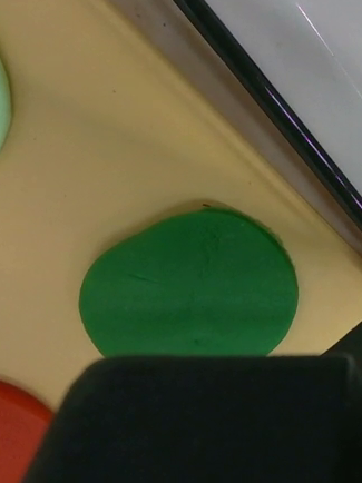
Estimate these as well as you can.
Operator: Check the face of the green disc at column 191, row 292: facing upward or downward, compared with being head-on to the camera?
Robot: downward
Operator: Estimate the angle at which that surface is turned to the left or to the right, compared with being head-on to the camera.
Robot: 14° to the left
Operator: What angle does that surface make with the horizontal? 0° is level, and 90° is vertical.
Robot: 2°
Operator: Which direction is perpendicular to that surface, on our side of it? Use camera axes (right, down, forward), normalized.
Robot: x=-0.23, y=0.37, z=-0.90
